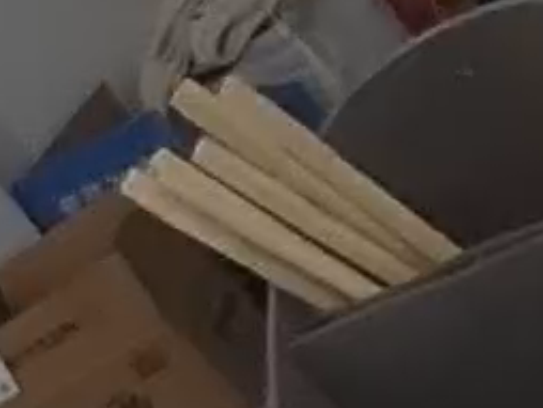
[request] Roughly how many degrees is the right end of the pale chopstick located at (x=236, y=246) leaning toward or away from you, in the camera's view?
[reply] Toward by 4°
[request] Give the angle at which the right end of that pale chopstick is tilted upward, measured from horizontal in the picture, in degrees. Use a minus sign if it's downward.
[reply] -30
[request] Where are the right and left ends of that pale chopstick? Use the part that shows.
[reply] (x=350, y=311) and (x=123, y=181)
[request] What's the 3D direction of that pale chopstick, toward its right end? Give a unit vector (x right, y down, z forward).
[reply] x=0.87, y=0.50, z=-0.06
